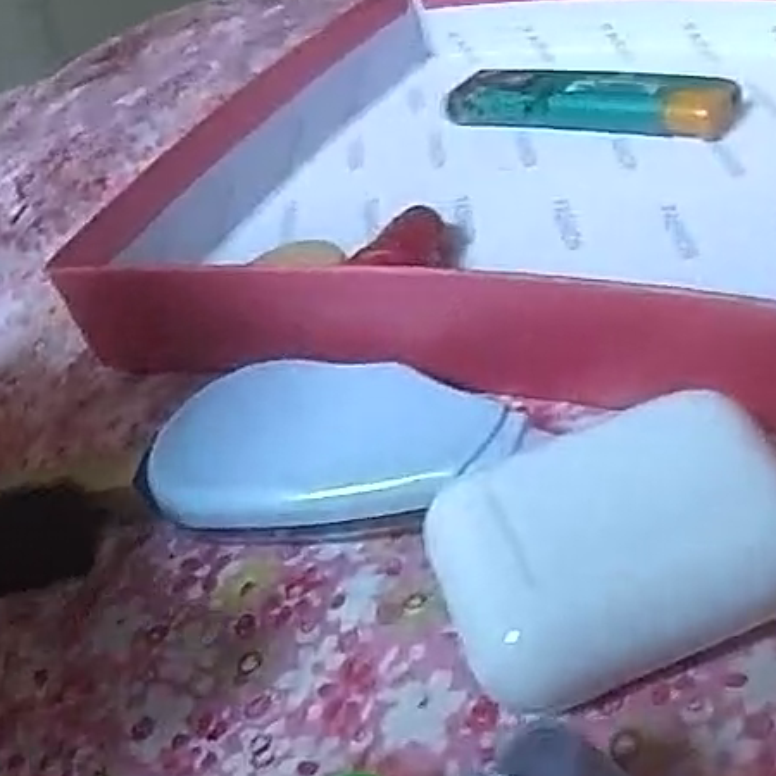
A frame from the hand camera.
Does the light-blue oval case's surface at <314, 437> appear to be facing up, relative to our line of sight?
yes
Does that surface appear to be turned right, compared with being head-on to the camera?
no
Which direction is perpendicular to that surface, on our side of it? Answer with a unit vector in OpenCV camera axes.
x=-0.33, y=-0.71, z=-0.62
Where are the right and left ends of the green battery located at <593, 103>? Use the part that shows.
<742, 116> and <444, 98>
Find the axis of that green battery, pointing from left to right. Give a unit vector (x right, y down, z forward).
x=0.78, y=0.16, z=-0.60
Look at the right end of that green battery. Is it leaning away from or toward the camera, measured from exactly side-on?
toward the camera
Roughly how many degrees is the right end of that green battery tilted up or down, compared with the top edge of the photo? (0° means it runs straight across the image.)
4 degrees down
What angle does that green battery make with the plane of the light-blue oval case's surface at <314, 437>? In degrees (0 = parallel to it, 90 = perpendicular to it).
0 degrees
